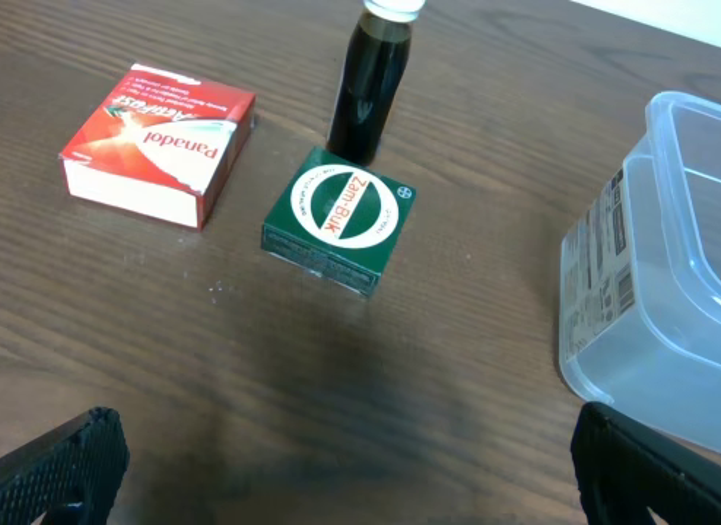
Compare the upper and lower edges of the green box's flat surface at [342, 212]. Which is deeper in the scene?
Upper
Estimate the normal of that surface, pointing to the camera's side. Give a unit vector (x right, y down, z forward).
[0.20, -0.54, -0.81]
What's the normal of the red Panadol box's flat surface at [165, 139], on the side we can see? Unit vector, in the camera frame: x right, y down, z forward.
[0.20, -0.54, -0.82]
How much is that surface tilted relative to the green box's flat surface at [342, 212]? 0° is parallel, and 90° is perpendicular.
1°
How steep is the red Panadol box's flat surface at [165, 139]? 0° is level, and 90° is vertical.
3°
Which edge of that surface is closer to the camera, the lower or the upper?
Lower
